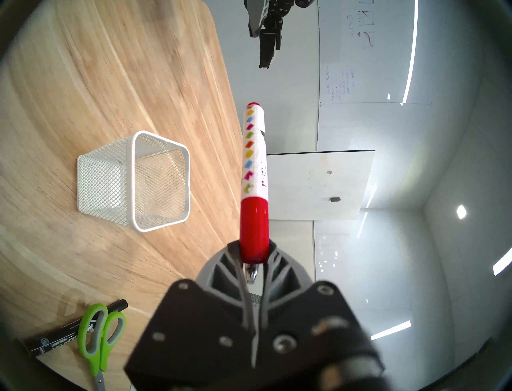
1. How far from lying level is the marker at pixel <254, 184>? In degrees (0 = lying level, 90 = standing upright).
7 degrees
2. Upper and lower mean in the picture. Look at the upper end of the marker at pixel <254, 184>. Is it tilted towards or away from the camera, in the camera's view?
Away
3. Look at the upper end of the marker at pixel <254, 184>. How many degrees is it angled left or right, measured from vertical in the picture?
1 degree left
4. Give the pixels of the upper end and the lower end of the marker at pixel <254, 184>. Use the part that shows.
<253, 102> and <255, 264>
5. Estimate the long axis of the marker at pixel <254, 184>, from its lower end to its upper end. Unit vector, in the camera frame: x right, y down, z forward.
[-0.01, -0.84, 0.54]
